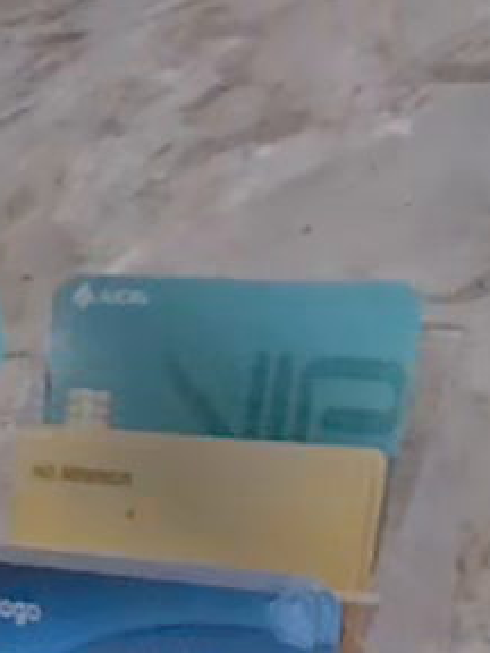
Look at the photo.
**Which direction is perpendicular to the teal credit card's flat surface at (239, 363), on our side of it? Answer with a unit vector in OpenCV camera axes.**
[-0.28, -0.29, -0.91]

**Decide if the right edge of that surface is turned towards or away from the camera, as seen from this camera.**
Towards.

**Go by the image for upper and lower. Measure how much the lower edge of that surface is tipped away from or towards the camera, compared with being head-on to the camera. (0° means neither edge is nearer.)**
17 degrees towards.

